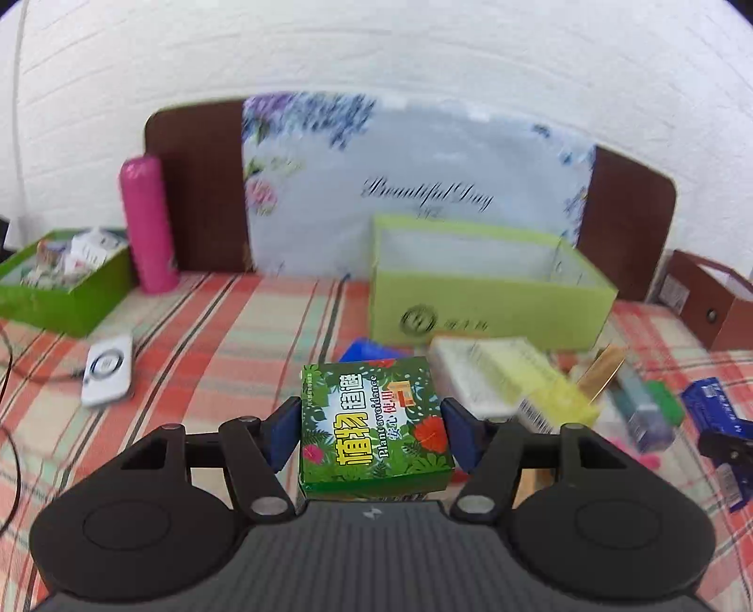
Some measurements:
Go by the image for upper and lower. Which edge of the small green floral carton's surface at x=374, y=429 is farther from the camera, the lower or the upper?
The upper edge
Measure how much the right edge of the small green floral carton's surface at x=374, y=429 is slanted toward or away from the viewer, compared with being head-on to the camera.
Away from the viewer by 2 degrees
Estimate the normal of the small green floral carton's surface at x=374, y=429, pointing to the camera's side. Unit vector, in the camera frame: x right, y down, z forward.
[0.04, -0.76, -0.65]
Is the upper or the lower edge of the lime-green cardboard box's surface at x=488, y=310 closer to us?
The upper edge
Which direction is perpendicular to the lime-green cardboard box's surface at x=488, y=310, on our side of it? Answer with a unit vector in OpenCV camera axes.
[0.01, 0.56, -0.83]
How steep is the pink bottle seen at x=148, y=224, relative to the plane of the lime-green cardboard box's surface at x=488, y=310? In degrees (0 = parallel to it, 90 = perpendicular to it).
2 degrees
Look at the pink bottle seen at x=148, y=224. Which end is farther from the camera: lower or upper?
The lower end
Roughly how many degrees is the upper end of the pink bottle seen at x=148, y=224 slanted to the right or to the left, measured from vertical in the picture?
To the left by 9 degrees
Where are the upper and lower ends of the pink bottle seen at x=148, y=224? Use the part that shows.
x=141, y=156 and x=161, y=293
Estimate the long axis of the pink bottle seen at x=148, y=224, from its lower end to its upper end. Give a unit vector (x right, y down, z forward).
[0.10, -0.84, -0.53]
